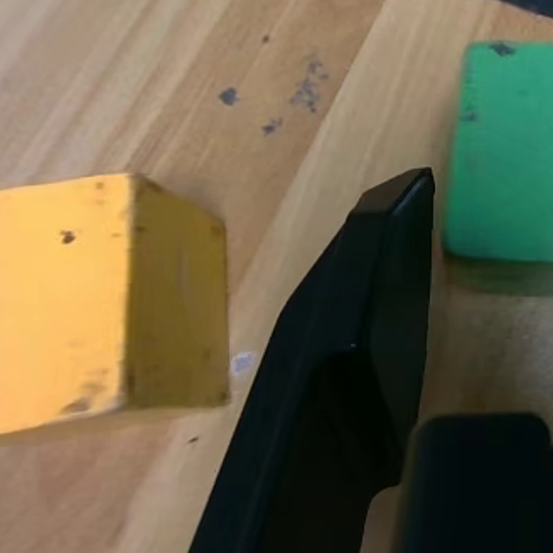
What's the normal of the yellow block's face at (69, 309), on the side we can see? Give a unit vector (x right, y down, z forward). (-0.33, -0.17, -0.93)
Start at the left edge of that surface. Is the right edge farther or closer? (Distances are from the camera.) Closer.
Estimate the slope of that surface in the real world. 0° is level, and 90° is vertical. 1 deg.
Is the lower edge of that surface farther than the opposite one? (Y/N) N
